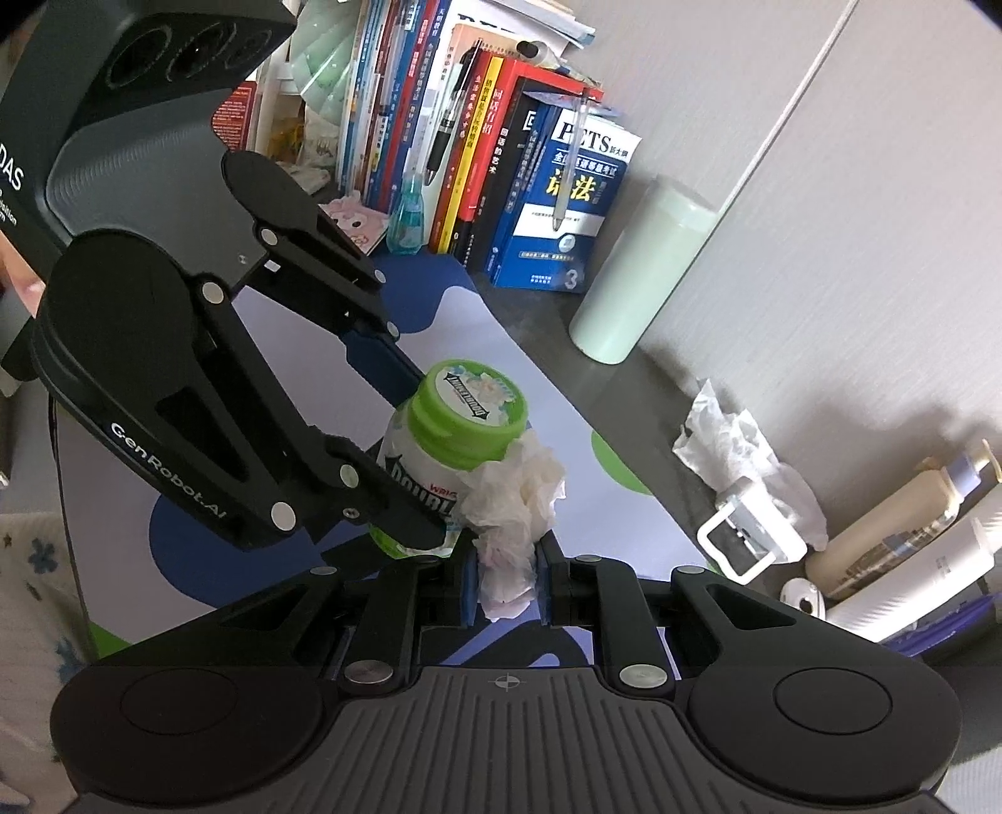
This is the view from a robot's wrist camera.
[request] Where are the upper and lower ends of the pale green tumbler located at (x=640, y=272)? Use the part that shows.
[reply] (x=689, y=189) and (x=589, y=356)
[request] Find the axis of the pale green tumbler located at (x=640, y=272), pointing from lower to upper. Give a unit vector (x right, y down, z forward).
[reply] x=0.33, y=-0.66, z=-0.68
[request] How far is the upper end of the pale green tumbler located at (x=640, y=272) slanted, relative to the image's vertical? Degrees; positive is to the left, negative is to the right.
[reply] -31
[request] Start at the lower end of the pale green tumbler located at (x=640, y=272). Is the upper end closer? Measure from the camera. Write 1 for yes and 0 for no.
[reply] 1
